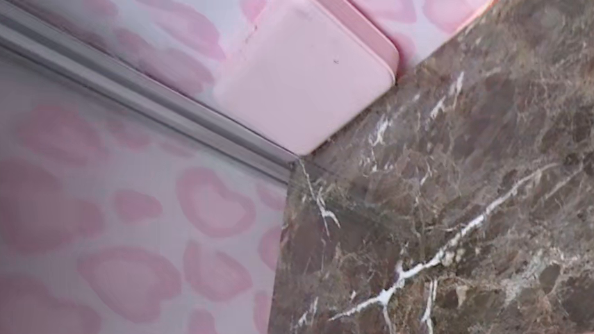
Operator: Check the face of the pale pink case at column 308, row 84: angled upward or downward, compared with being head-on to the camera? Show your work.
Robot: Normal (right, down, forward): [-0.27, 0.84, -0.47]
Result: down
